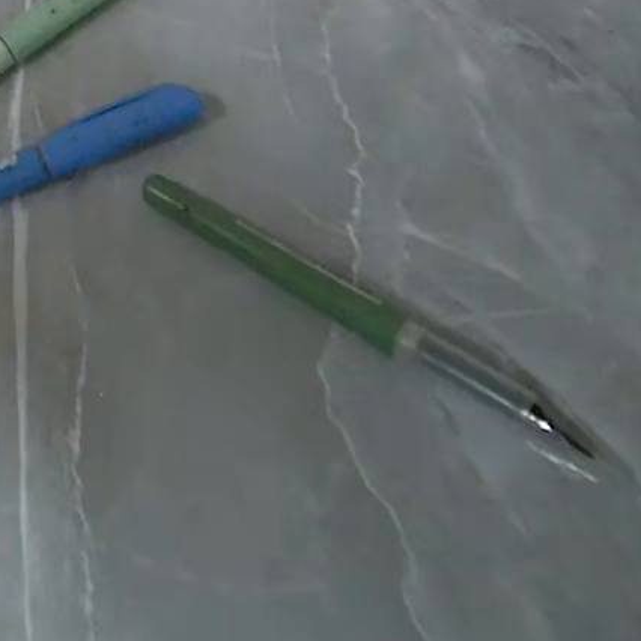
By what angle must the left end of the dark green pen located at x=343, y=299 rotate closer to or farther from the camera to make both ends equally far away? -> turn it 11 deg closer to the camera
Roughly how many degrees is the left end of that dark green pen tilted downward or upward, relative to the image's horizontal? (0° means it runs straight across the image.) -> 30 deg up
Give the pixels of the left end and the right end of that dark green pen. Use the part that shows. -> x=143, y=184 and x=596, y=445
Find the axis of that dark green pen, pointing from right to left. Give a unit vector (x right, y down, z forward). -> x=-0.88, y=-0.44, z=0.20
